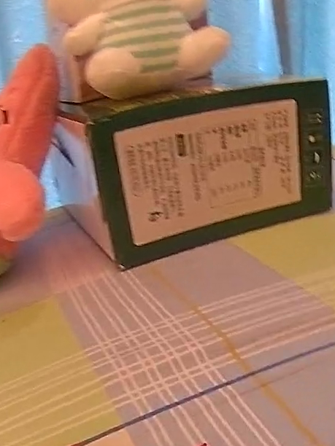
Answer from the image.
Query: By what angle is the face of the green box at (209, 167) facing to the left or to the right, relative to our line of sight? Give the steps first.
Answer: Normal (right, down, forward): (0.34, 0.22, -0.91)
Result: Right by 24°
